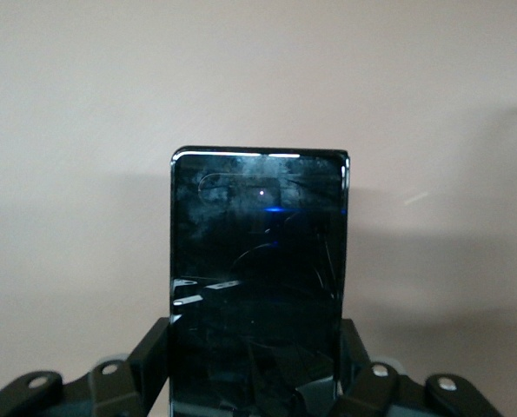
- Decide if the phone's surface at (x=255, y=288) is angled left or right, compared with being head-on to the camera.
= left
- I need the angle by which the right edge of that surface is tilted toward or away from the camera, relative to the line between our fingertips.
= toward by 4°
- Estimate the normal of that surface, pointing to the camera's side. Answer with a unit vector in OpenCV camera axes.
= [-0.13, 0.05, -0.99]
